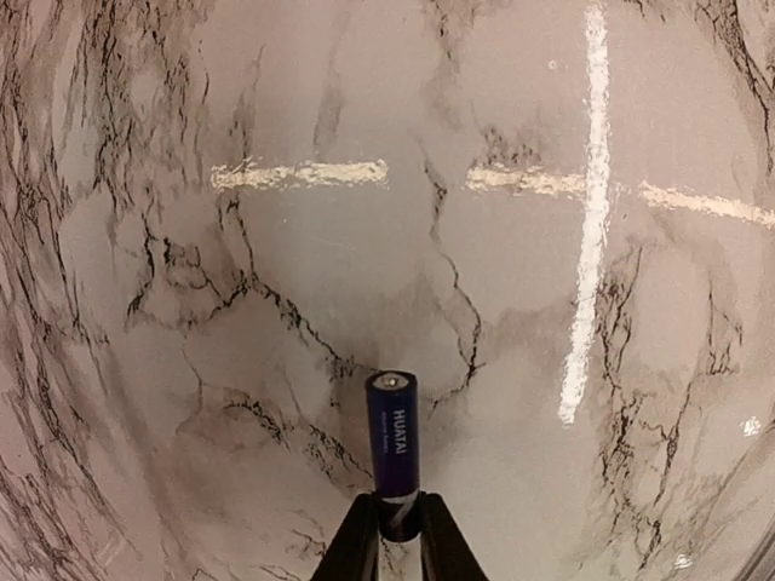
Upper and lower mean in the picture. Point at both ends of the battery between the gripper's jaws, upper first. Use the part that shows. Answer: column 390, row 370 and column 403, row 541
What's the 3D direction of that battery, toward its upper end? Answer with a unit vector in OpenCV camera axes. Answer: x=-0.07, y=-1.00, z=-0.02
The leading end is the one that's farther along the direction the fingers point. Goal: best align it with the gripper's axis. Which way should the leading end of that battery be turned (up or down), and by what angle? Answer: Turn it down by 69 degrees
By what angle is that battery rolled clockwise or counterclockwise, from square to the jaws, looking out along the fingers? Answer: Counterclockwise by 3 degrees
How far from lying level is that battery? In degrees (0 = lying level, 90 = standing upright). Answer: 13 degrees
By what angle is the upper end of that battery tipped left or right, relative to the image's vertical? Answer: Left by 4 degrees
